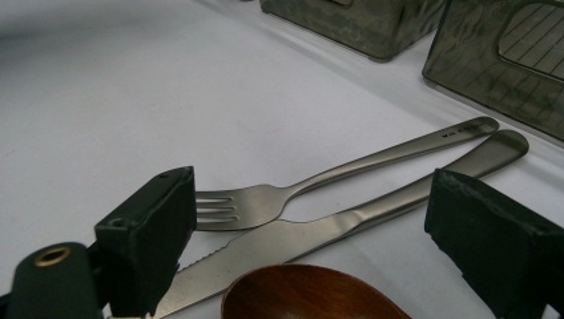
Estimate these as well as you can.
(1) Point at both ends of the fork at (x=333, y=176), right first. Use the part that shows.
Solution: (x=492, y=118) and (x=195, y=226)
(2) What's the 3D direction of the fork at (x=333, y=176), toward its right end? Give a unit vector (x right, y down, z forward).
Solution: x=0.93, y=-0.32, z=0.17
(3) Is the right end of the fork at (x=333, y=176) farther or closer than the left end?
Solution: farther
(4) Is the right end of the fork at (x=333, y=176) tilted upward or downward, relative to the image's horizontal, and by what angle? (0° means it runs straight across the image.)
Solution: 20 deg upward
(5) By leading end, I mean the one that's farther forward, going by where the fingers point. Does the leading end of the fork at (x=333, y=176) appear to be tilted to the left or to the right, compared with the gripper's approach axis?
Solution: to the right
